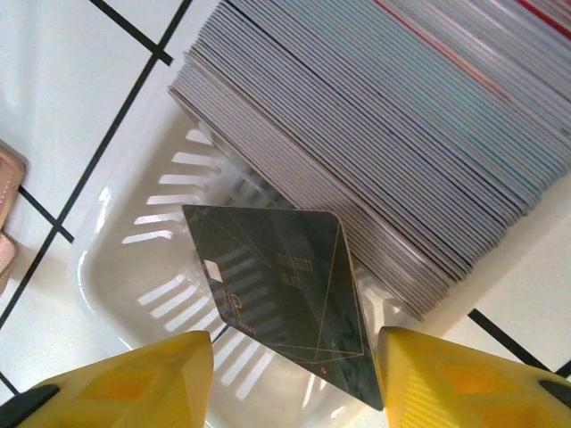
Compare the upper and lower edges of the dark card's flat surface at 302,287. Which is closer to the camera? upper
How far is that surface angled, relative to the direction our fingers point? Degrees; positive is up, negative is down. -3
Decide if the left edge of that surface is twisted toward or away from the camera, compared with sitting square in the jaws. away
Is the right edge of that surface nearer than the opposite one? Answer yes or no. yes
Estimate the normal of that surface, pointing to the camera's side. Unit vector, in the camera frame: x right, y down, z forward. [-0.68, 0.37, -0.64]
